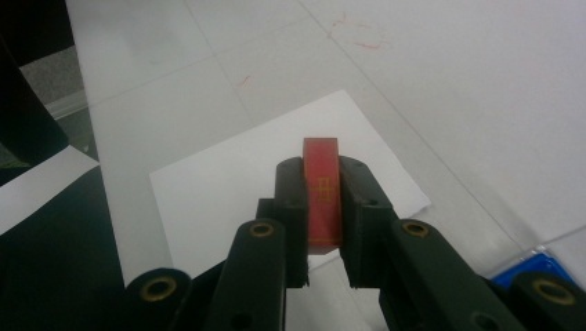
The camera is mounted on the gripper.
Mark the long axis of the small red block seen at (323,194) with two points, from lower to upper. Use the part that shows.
(327,253) and (318,137)
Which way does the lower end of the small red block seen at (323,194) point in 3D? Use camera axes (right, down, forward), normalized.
(0.03, 0.90, -0.44)
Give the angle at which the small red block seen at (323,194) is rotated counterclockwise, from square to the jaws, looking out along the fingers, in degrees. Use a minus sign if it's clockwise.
2
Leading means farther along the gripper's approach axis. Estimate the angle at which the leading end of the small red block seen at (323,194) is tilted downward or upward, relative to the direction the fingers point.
up by 46 degrees
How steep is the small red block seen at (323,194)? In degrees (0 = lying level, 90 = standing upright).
2 degrees
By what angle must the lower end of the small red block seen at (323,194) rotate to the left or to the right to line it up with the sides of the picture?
turn it left by 4 degrees
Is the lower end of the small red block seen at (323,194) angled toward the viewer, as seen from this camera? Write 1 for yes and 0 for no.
1
